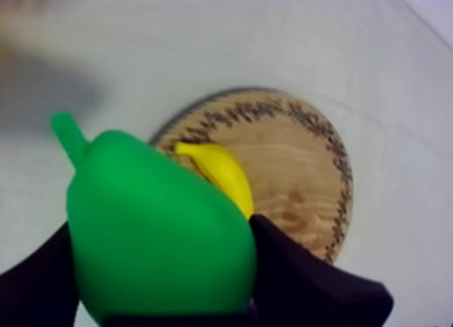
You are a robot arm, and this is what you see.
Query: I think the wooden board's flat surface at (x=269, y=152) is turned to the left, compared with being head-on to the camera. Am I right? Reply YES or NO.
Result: NO
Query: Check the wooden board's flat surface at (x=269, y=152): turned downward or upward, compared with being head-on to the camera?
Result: down
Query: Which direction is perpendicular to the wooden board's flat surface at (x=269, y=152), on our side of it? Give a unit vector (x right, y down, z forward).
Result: (0.41, 0.26, -0.87)
